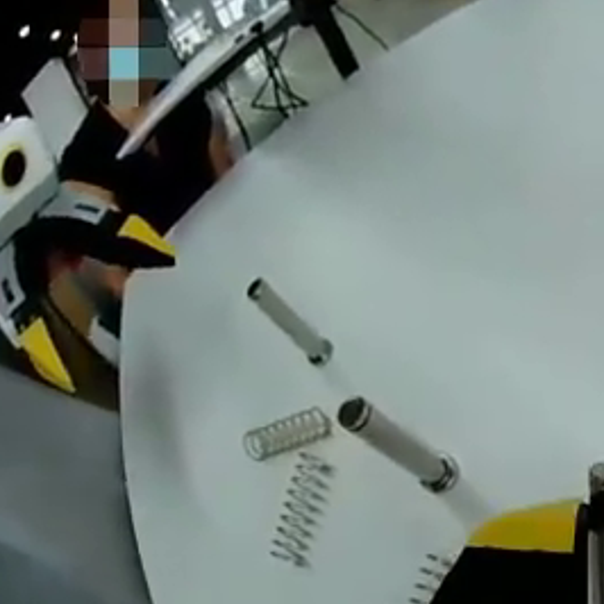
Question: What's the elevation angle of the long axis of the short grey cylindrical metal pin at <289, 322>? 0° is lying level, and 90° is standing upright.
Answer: 88 degrees.

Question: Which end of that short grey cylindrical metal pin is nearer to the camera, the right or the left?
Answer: Left.

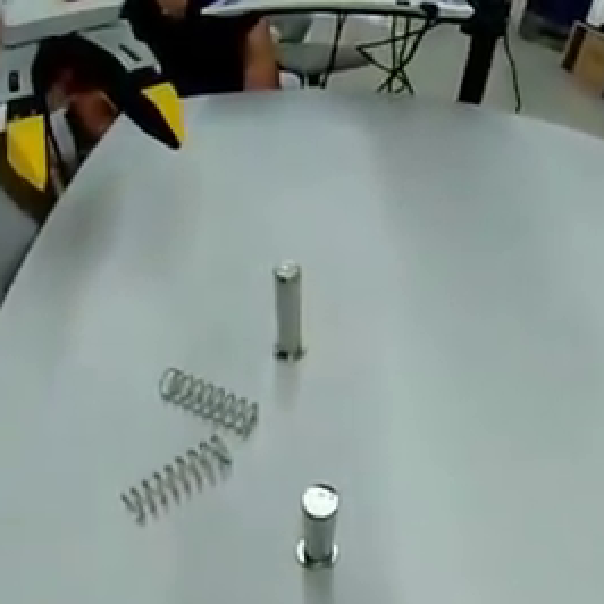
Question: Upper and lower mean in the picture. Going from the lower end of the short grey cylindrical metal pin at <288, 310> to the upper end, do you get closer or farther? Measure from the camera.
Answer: Closer.

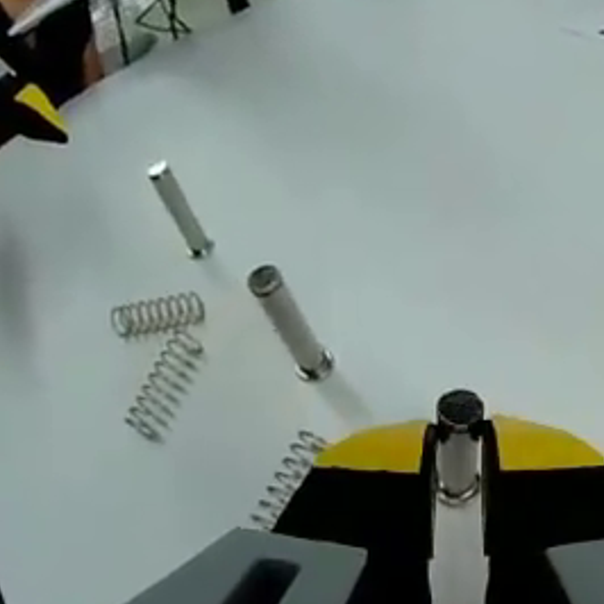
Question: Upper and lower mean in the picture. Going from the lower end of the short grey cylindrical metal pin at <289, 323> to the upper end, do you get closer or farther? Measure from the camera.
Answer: Closer.

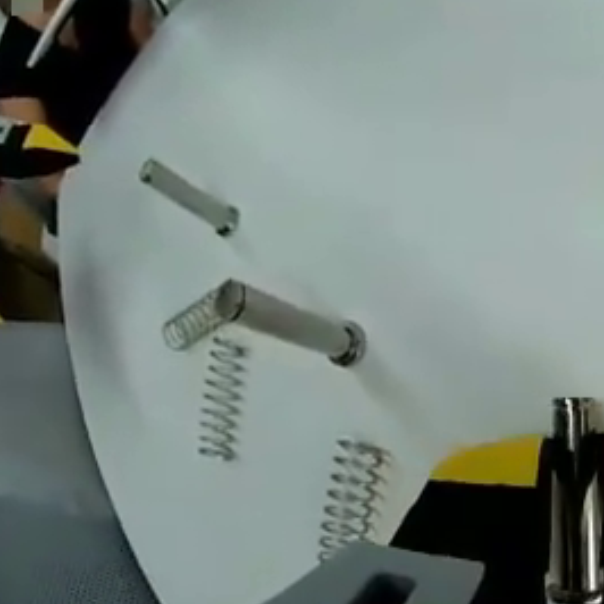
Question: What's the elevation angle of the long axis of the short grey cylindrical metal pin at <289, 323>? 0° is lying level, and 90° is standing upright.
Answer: 88 degrees.

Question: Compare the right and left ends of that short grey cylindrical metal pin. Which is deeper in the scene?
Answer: Right.

